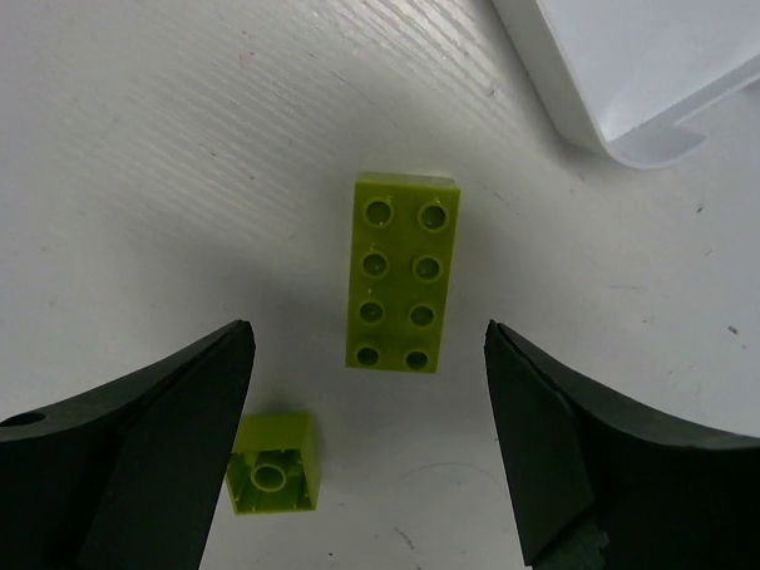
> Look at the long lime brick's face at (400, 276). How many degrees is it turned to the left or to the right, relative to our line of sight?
left by 1 degree
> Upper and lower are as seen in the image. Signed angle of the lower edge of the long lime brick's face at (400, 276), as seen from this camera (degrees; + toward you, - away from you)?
-21
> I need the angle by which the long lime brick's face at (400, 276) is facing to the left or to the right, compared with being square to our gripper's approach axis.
left by 2 degrees
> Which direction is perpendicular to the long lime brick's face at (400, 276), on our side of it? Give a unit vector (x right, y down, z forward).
(-0.06, 0.38, -0.92)
